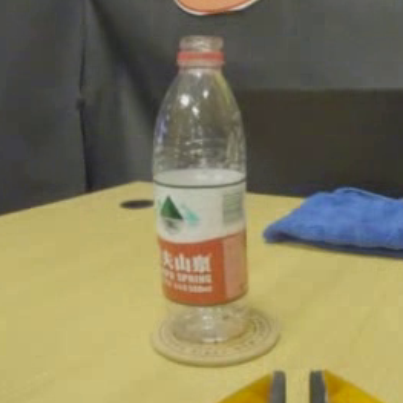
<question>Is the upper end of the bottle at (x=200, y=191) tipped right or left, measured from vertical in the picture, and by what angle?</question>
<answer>left by 3°</answer>
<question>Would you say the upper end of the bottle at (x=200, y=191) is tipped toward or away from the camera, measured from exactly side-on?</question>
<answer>toward the camera</answer>
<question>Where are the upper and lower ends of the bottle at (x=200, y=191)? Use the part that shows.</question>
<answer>(x=197, y=37) and (x=212, y=345)</answer>
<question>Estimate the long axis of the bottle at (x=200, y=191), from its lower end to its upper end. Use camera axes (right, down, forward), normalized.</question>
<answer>x=-0.04, y=-0.98, z=-0.20</answer>
